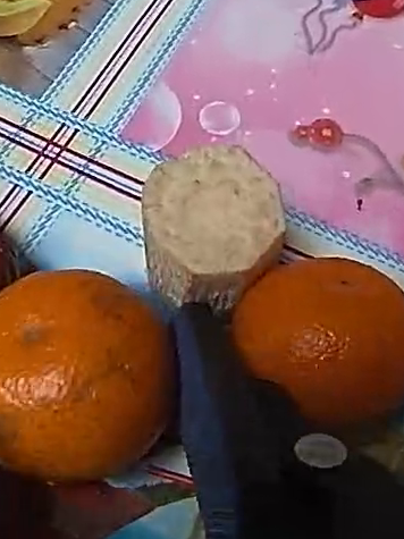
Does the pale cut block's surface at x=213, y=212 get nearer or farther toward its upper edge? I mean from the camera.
farther
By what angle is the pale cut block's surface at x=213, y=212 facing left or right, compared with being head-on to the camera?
6° right
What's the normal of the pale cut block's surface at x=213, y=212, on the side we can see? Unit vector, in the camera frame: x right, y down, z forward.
x=0.09, y=-0.37, z=-0.92
